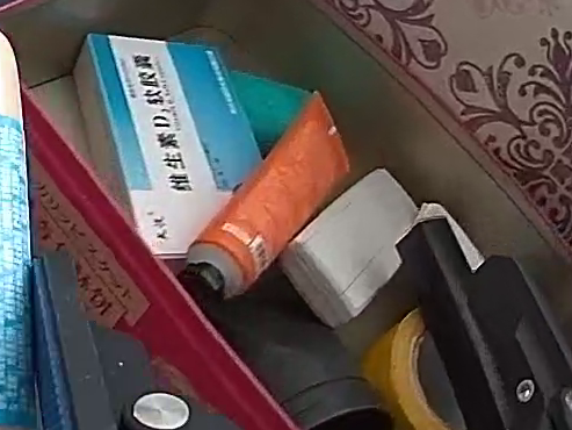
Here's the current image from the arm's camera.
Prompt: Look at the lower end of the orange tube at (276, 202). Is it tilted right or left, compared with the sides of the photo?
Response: left

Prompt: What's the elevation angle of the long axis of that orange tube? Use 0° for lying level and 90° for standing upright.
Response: 0°

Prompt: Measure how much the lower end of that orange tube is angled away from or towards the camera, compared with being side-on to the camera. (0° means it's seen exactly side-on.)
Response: towards the camera by 49°

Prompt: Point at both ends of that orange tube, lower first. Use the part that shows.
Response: (205, 286) and (343, 115)

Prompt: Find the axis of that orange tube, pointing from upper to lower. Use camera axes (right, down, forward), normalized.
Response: [-0.43, 0.53, -0.73]

